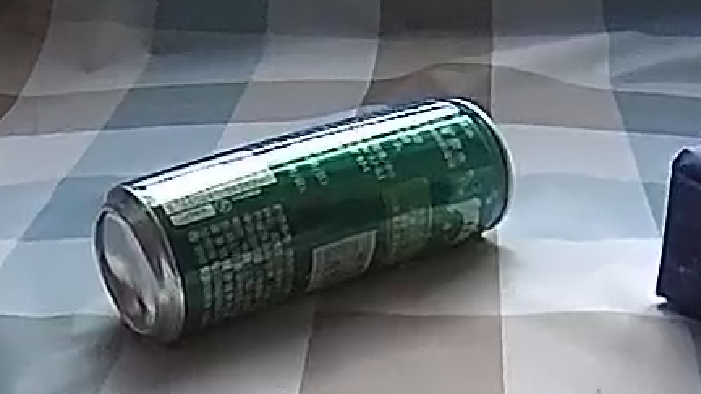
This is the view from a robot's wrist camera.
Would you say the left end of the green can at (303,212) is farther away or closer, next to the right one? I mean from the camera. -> closer
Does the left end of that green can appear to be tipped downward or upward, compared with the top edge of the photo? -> down
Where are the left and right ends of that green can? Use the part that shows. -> (105,289) and (505,145)
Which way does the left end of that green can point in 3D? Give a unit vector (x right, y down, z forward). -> x=-0.81, y=0.30, z=-0.51
